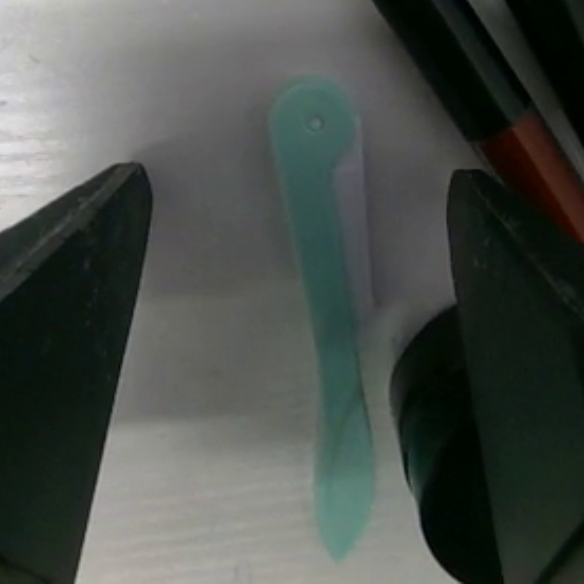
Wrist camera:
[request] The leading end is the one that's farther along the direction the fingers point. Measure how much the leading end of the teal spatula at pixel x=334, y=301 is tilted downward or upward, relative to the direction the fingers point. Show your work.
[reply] Ends: upper x=317, y=76; lower x=353, y=556
Axis, lower to upper (right, down, forward): (-0.09, -0.87, -0.49)
Fingers: (0.03, -0.90, 0.43)
Result: 55° up.
